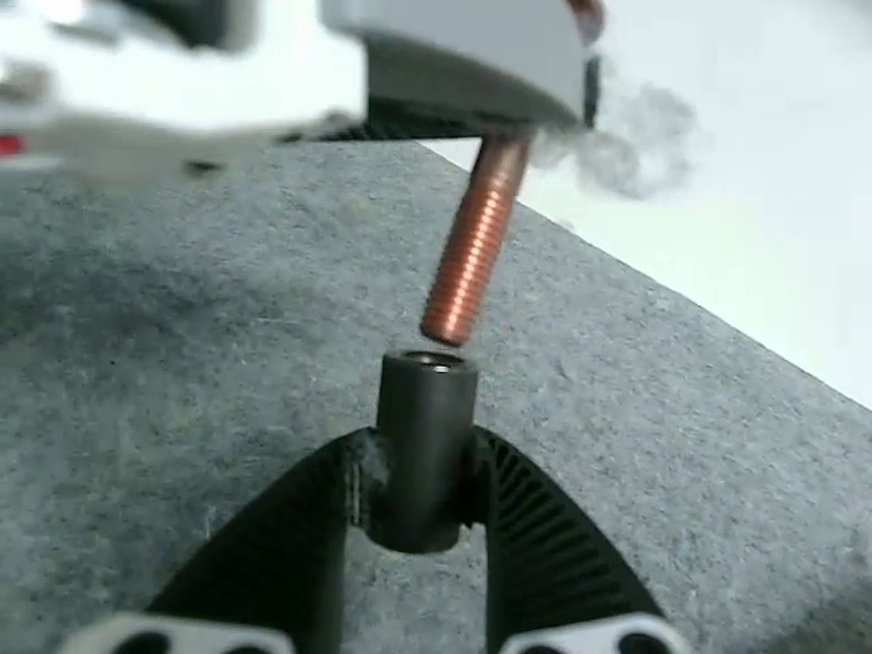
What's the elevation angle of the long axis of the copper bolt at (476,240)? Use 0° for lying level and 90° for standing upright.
50°

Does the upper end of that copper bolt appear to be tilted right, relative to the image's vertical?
yes

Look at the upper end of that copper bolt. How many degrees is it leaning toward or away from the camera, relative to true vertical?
40° away from the camera

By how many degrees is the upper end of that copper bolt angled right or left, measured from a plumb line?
3° left

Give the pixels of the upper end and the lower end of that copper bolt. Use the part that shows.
(512,132) and (441,343)

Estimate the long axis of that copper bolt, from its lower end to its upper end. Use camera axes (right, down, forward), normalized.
(0.32, -0.95, 0.06)

